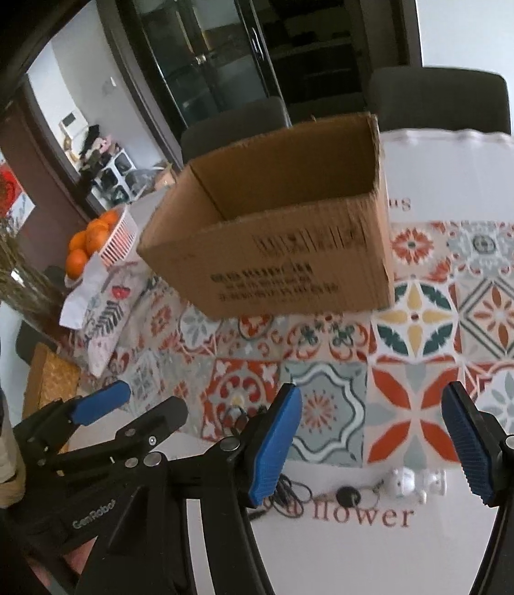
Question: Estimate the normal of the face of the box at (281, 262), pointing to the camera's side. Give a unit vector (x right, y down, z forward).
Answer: x=-0.19, y=0.87, z=-0.46

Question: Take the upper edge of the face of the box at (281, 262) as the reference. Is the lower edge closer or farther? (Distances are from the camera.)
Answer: farther

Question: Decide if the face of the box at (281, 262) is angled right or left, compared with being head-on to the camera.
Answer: left

